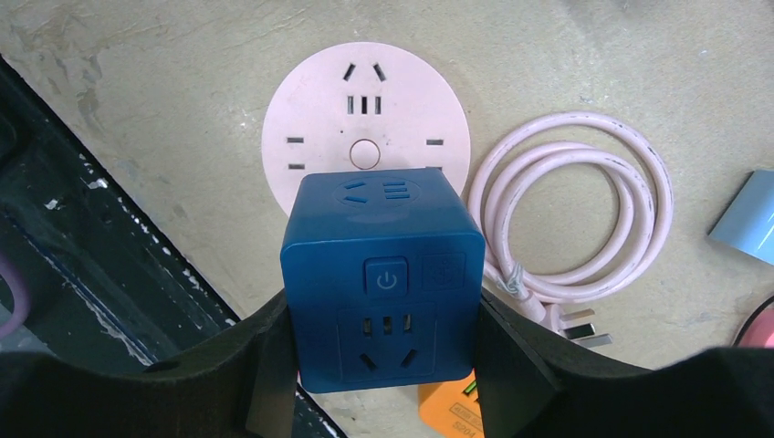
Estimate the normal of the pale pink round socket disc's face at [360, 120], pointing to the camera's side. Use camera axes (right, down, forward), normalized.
x=-0.06, y=0.27, z=-0.96

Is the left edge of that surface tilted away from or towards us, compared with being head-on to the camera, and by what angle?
7° away

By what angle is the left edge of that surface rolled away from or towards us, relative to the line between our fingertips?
3° away

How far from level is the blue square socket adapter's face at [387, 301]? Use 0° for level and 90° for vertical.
9°

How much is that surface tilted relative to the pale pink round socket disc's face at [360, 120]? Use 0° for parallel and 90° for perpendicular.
9°

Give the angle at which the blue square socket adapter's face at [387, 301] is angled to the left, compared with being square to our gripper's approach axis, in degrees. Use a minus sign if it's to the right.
-5

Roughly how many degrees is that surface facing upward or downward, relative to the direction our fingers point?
25° up

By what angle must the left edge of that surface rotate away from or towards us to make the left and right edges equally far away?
turn it 5° away from us

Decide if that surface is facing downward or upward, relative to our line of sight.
down

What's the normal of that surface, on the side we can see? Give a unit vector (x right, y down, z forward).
x=0.07, y=0.35, z=-0.94

